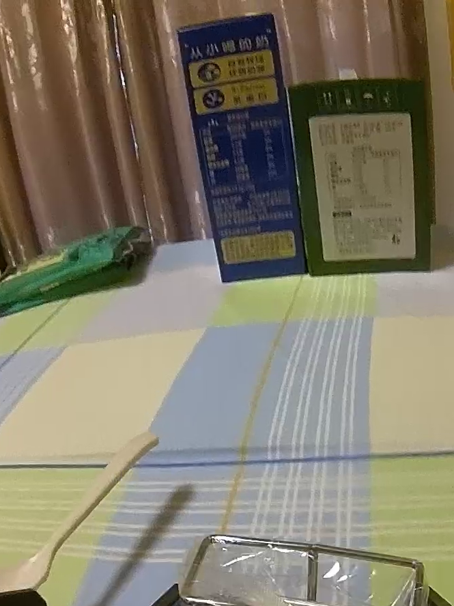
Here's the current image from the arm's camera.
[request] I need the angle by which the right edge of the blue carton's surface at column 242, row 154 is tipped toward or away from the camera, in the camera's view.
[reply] 8° toward
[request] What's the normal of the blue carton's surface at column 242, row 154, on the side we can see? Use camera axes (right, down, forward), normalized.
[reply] [-0.15, 0.41, -0.90]
